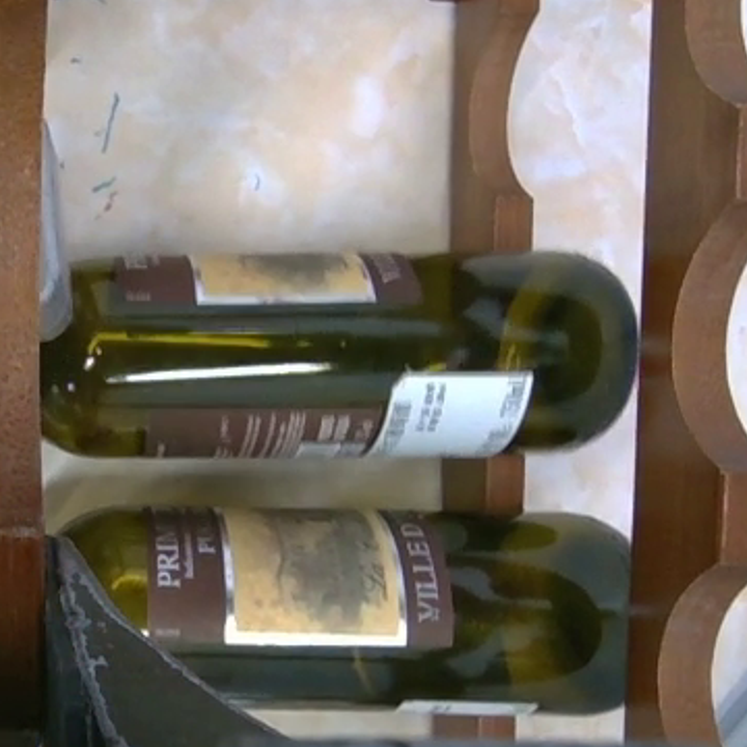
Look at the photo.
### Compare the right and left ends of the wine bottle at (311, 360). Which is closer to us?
Left.

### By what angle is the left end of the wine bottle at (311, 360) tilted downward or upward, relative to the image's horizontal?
1° down.

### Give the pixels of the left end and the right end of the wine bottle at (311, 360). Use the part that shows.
(40, 366) and (638, 352)

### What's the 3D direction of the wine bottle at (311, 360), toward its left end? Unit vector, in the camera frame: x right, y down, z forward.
(-0.95, 0.01, -0.31)

